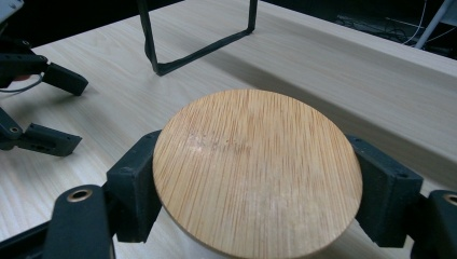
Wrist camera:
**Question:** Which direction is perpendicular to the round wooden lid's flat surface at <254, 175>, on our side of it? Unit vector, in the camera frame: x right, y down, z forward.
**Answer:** [0.05, -0.68, -0.73]

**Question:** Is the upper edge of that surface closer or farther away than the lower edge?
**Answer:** Farther away.

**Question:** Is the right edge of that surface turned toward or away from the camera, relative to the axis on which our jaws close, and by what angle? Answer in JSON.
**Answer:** {"direction": "away", "degrees": 2}

